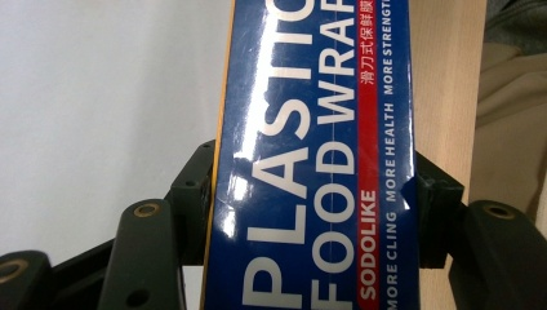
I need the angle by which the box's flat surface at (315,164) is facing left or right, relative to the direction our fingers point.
Left by 4°

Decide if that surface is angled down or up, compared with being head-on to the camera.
Up

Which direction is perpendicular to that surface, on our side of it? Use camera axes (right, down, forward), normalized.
[-0.06, -0.20, -0.98]

